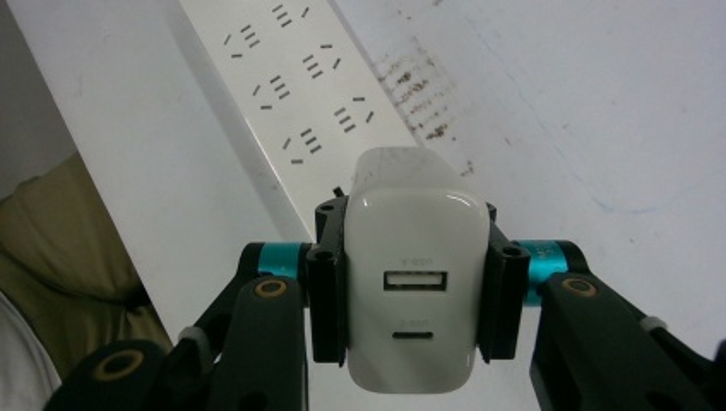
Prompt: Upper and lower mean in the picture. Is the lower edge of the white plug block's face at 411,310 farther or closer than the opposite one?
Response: Farther.

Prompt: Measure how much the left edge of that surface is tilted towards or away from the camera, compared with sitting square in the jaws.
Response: 1 deg away from the camera.

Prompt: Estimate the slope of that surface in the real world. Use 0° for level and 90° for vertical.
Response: 22 deg.

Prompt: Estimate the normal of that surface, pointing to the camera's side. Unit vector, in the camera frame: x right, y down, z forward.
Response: [-0.01, 0.29, -0.96]

